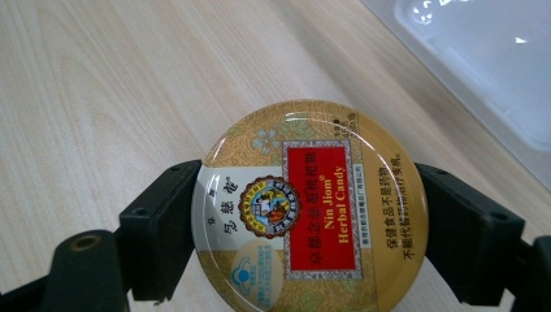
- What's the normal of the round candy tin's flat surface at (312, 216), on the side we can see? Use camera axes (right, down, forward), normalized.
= (-0.04, -0.21, -0.98)
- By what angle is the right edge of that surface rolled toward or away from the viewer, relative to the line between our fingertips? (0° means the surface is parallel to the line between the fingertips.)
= 3 degrees toward
